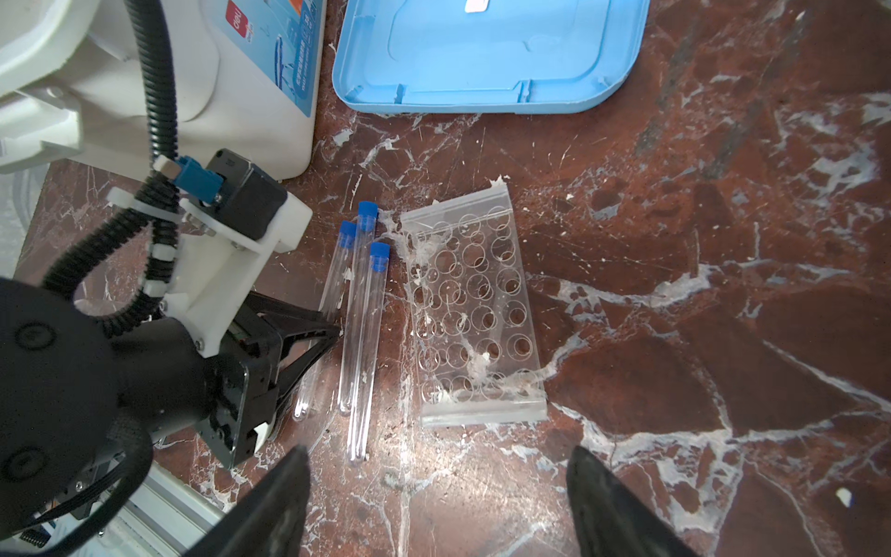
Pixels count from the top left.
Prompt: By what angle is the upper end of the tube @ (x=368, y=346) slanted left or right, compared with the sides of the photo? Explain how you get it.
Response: Ends: upper (x=382, y=242); lower (x=353, y=464)
Result: 8° right

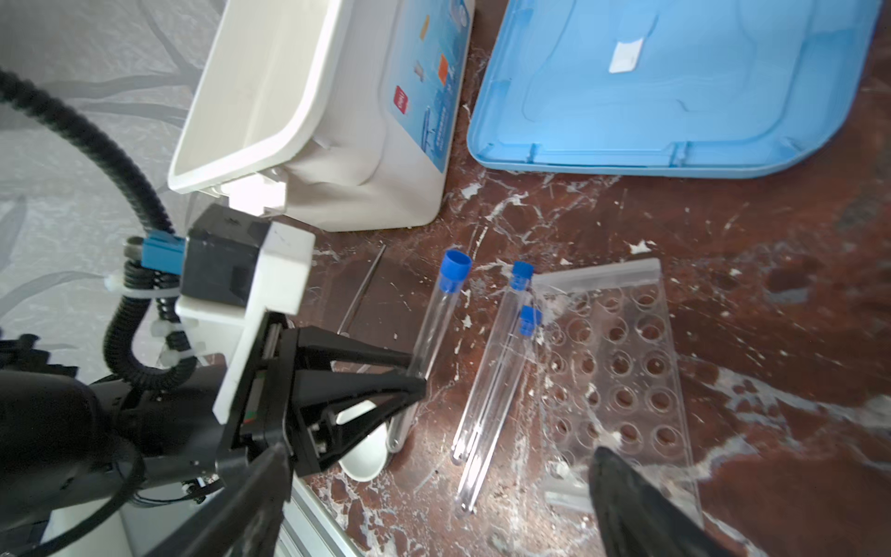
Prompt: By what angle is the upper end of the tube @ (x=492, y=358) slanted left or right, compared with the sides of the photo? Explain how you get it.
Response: Ends: upper (x=525, y=262); lower (x=455, y=463)
Result: 19° right

